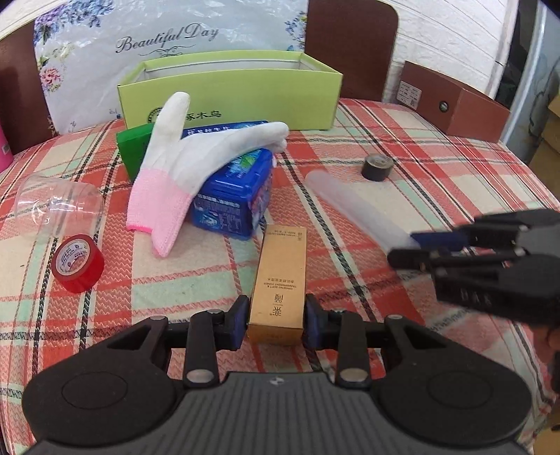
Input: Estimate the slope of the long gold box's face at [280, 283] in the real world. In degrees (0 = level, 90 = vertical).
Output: 4 degrees.
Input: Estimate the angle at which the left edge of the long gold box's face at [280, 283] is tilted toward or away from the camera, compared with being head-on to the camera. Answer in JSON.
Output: {"direction": "toward", "degrees": 4}
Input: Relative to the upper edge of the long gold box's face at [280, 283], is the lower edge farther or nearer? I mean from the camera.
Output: Nearer.
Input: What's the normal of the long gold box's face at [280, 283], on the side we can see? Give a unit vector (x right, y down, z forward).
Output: x=0.05, y=-0.71, z=-0.71
